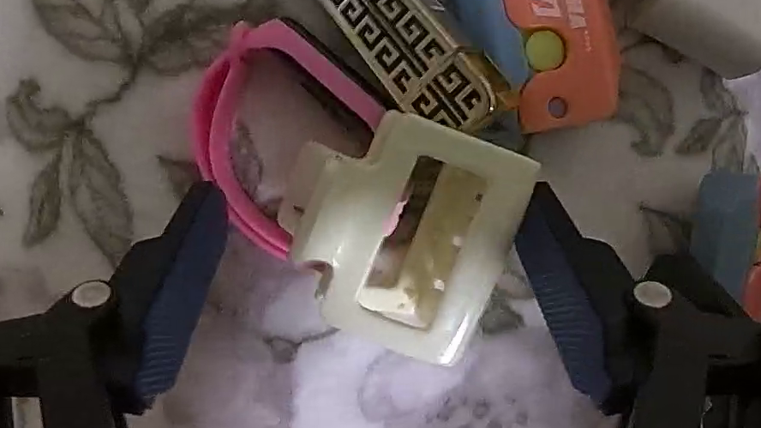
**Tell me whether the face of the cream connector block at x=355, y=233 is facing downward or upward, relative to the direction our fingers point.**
upward

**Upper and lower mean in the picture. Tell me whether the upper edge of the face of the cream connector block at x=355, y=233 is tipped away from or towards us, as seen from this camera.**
towards us

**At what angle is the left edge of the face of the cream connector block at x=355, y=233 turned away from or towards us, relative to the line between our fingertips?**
0 deg

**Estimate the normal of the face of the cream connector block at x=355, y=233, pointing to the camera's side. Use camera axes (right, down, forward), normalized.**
x=0.03, y=0.15, z=-0.99

